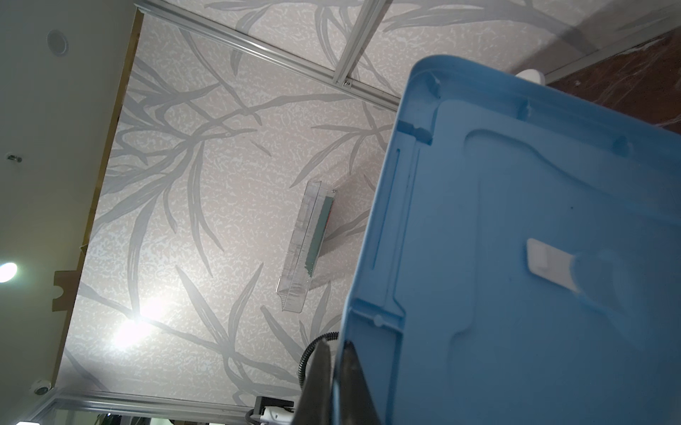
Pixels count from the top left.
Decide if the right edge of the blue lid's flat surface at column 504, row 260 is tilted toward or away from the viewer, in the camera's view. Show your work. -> Normal (right, down, forward): (0.10, -0.39, -0.92)
Result: Away from the viewer
